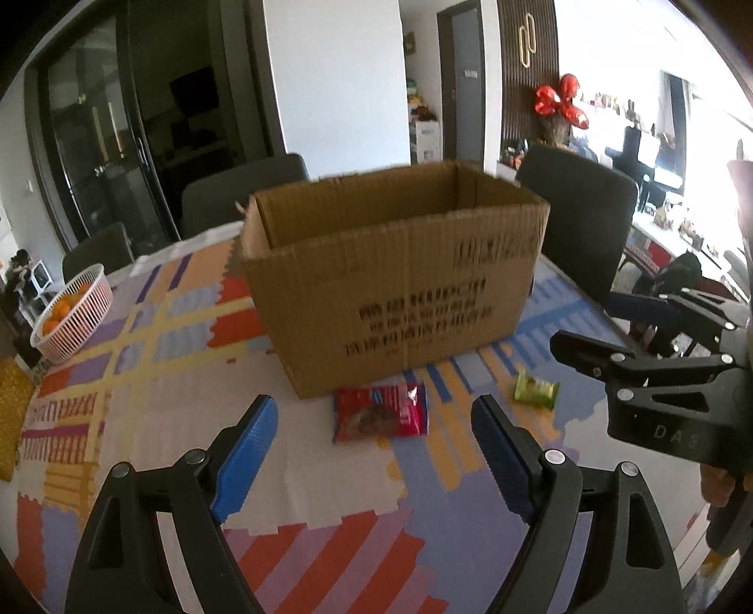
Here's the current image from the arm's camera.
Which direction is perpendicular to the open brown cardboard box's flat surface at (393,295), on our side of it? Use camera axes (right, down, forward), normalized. (0.28, 0.63, -0.73)
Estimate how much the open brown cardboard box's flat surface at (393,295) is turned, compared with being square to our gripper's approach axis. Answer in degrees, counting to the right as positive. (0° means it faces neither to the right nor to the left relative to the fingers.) 18
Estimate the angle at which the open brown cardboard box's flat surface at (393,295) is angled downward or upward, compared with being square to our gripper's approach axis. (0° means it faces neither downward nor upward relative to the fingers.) 28 degrees down
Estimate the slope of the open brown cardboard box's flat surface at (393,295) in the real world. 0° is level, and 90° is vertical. 90 degrees
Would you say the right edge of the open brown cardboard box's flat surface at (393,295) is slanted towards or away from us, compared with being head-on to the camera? away
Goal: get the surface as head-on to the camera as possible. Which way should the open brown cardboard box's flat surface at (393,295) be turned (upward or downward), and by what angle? turn it 39 degrees up
